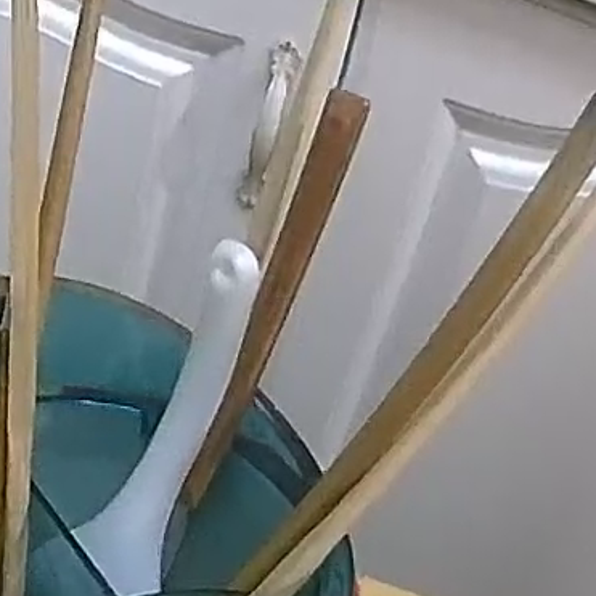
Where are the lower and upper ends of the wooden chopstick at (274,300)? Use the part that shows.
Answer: (190,507) and (350,92)
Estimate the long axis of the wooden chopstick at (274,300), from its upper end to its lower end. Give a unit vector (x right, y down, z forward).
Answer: x=-0.37, y=0.91, z=0.16
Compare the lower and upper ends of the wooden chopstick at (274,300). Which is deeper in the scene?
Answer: Lower
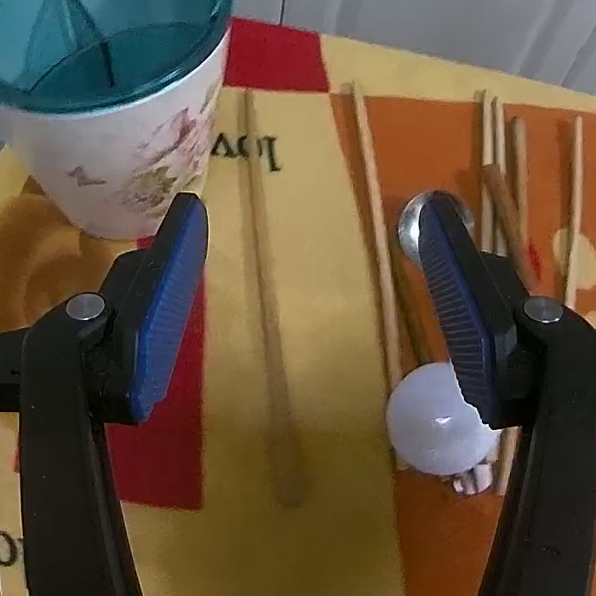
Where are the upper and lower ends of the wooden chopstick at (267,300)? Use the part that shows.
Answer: (249,89) and (293,506)
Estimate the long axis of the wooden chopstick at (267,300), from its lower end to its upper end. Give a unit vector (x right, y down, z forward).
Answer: x=-0.12, y=-0.92, z=0.36
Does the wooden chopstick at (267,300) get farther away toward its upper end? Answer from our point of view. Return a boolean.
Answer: True
